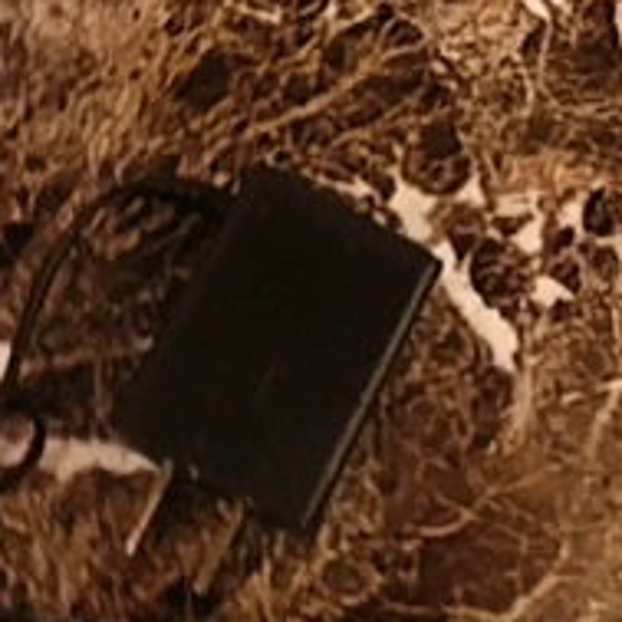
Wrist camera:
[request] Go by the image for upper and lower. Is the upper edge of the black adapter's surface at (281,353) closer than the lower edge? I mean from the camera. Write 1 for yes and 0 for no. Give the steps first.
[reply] Normal (right, down, forward): [0.14, -0.20, -0.97]
Result: 0
